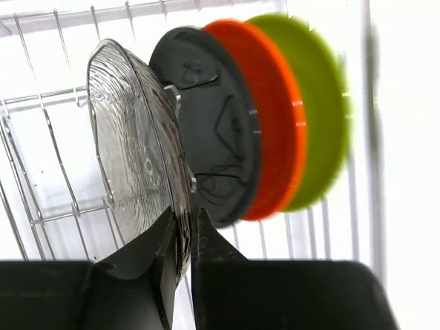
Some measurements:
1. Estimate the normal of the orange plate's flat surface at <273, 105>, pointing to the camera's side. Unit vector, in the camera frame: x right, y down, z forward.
(-0.80, 0.23, -0.55)
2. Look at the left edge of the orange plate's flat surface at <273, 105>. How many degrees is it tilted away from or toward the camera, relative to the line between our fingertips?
Away from the camera by 57°
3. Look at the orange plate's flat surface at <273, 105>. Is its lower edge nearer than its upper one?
No
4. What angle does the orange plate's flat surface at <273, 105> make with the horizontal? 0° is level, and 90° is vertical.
69°
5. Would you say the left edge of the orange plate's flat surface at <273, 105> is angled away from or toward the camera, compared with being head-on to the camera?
Away from the camera
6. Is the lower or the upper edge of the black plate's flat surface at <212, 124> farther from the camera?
The lower edge
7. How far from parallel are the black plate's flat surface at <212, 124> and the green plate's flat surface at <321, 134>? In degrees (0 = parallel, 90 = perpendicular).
5°
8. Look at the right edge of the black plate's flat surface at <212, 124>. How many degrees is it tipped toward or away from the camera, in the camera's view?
Toward the camera by 52°
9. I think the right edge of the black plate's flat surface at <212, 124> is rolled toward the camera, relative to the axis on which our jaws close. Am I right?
Yes
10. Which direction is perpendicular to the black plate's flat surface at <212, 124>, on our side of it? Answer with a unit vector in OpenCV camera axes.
(-0.76, 0.25, -0.60)
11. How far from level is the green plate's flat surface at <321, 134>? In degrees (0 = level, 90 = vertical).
69°
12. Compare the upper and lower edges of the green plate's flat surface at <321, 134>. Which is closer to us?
The upper edge
